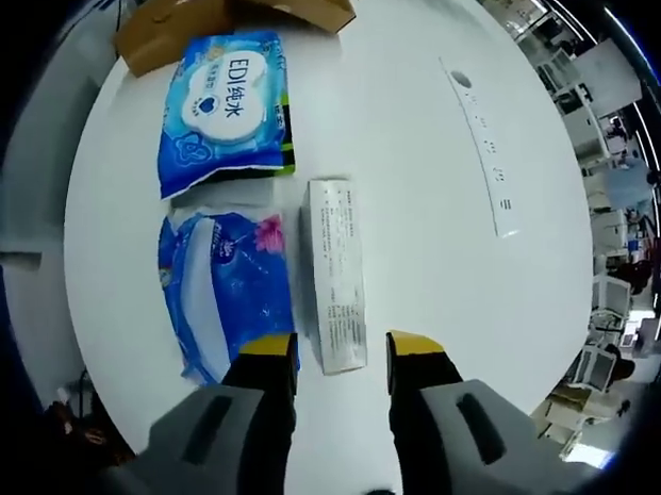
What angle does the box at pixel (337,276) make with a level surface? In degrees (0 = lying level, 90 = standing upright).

0°

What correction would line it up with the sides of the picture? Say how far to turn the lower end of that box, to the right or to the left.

turn it left by 5°

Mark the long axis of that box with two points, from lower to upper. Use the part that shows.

(346,372) and (329,178)

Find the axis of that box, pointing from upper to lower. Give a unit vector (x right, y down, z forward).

[0.08, 1.00, -0.04]

